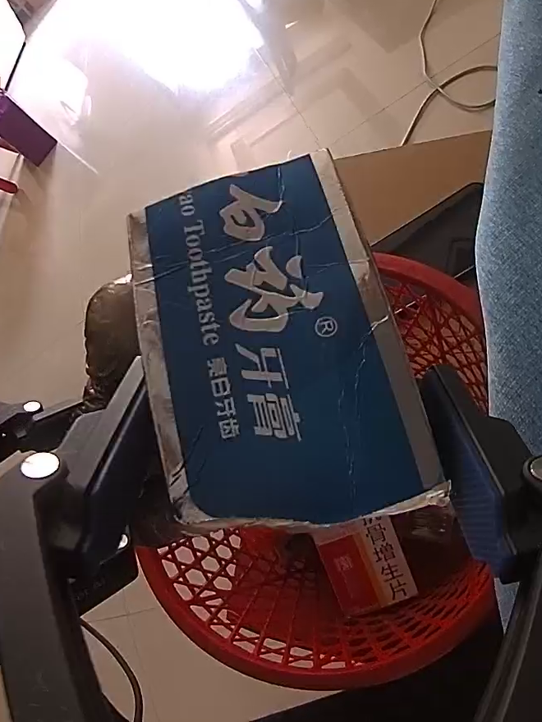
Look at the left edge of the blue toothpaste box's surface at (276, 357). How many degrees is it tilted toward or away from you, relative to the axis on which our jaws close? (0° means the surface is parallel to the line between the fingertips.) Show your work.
Normal (right, down, forward): (-0.06, -0.33, -0.94)
Line between the fingertips: (1.00, 0.01, -0.03)
Result: away by 2°

